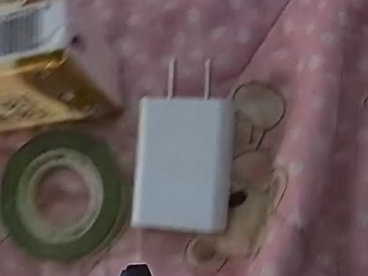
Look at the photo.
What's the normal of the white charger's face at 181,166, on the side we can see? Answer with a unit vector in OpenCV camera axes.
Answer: x=-0.18, y=-0.10, z=-0.98
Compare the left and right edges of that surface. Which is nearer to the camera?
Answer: the right edge
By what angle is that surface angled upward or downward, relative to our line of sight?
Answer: 3° upward
